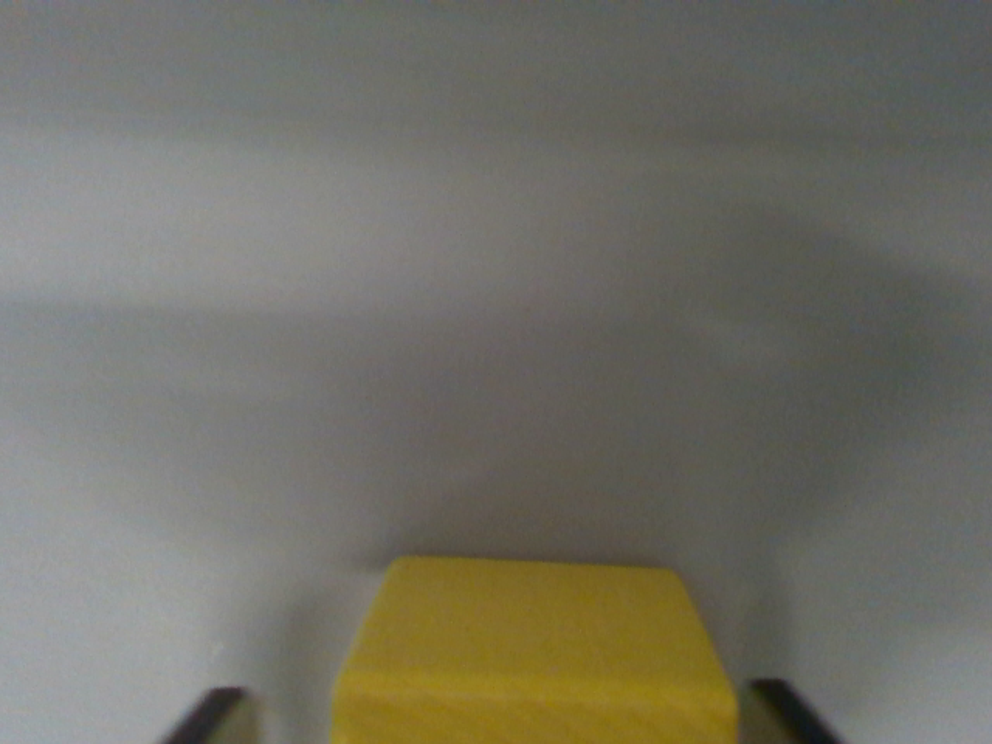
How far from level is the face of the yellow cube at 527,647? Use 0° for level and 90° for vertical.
89 degrees

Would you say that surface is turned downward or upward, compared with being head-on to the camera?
Up

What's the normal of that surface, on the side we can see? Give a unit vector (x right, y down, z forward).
[0.04, -0.99, -0.14]

